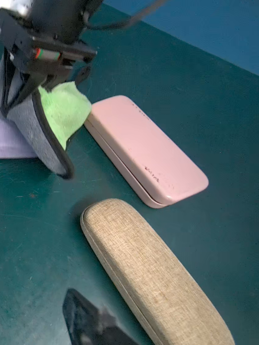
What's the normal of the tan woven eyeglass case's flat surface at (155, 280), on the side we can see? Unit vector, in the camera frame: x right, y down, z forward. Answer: (0.49, -0.41, -0.77)
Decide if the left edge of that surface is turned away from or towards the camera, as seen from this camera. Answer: Towards.
